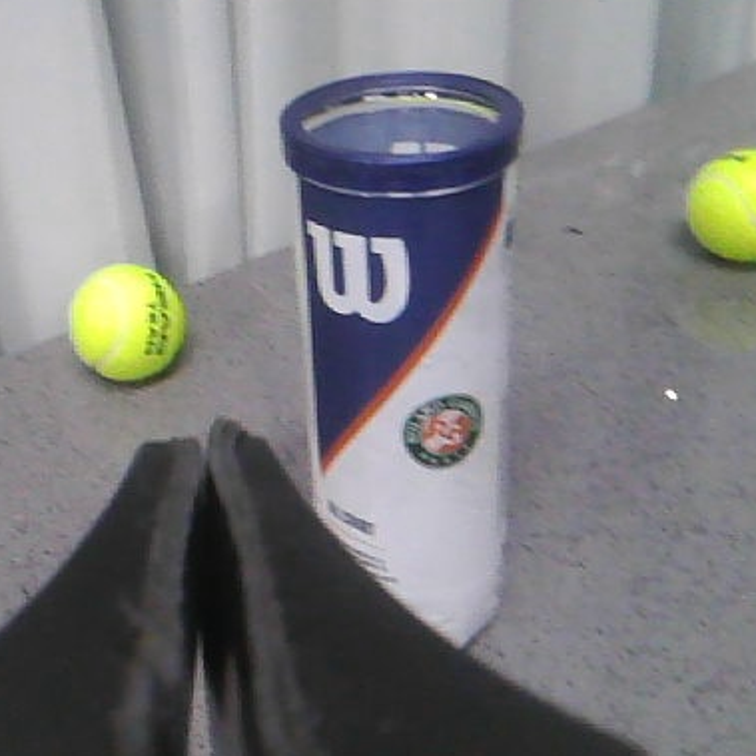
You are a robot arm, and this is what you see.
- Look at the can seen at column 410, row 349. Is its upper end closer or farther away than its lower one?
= closer
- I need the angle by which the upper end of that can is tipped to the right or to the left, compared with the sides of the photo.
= to the left by 3 degrees
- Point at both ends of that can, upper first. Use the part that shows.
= column 396, row 72 and column 426, row 642
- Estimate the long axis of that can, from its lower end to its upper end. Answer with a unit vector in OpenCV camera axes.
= (-0.05, -0.82, -0.57)
